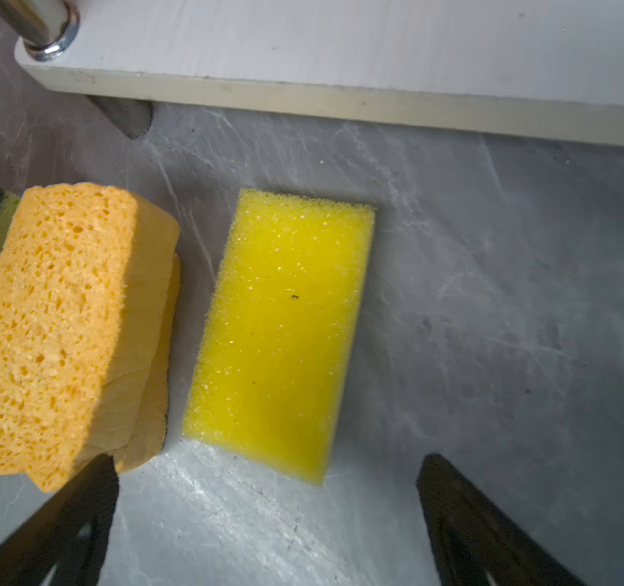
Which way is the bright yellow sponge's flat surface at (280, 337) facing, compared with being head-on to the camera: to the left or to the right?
To the left
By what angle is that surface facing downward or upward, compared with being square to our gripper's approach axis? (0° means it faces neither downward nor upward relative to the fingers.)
Upward by 37 degrees
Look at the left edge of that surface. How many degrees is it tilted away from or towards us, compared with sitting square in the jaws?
Away from us by 14 degrees
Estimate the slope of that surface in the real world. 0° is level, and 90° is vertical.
2 degrees
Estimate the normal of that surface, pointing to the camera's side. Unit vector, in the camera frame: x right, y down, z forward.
(-0.12, -0.14, -0.98)
